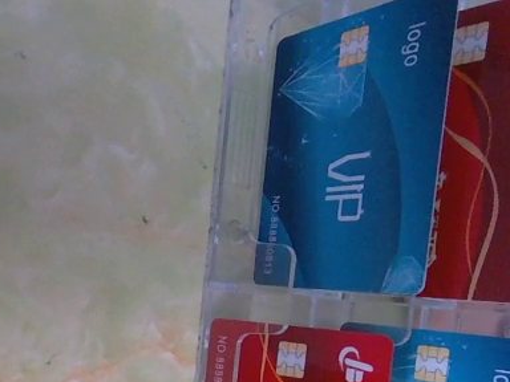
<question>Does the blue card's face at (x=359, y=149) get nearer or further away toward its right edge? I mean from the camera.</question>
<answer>nearer</answer>
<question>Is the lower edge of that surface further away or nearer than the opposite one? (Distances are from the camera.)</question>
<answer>nearer</answer>
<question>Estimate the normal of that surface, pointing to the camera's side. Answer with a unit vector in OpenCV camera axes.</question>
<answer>[-0.54, -0.20, -0.82]</answer>
